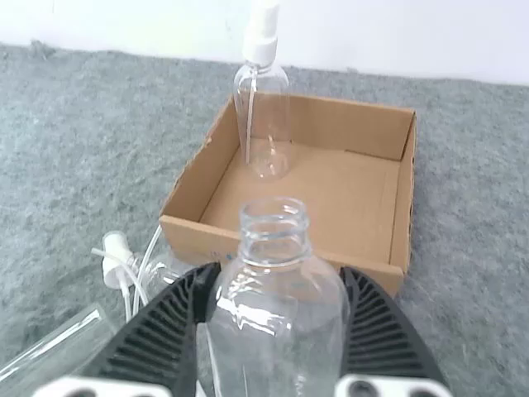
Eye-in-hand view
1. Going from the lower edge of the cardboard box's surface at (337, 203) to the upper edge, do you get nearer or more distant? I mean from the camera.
More distant.
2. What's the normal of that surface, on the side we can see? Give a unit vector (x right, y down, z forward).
(-0.05, -0.63, -0.78)
